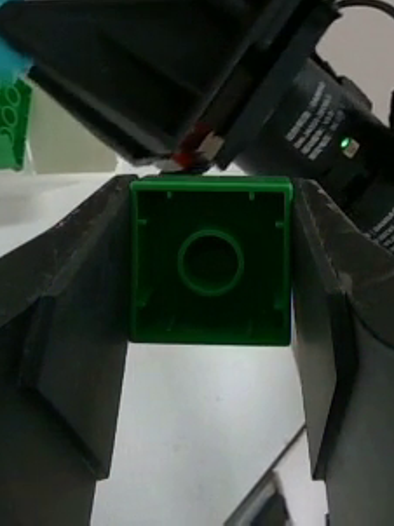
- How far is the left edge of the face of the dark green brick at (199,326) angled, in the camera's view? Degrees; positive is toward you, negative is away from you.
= -5
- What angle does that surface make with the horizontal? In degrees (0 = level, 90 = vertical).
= 72 deg
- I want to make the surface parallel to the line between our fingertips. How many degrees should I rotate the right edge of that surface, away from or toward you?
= turn it away from me by 1 deg
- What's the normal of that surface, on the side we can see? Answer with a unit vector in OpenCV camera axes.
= x=-0.10, y=0.06, z=-0.99
